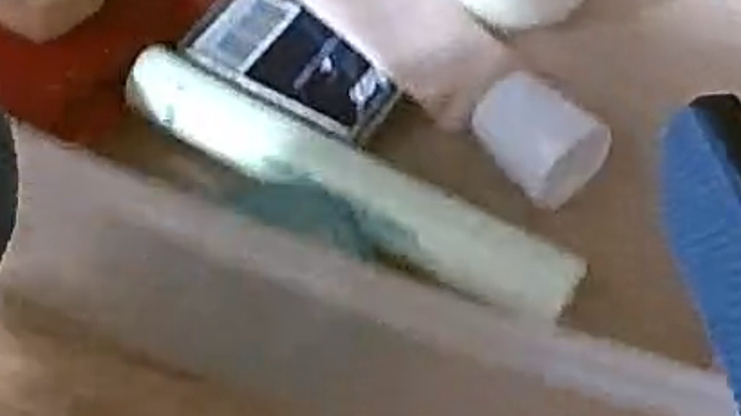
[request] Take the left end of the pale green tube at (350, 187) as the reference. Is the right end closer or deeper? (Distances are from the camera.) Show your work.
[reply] Ends: right (571, 298); left (132, 67)
Axis, left to right (right, down, forward): [0.83, 0.45, -0.32]
Result: closer
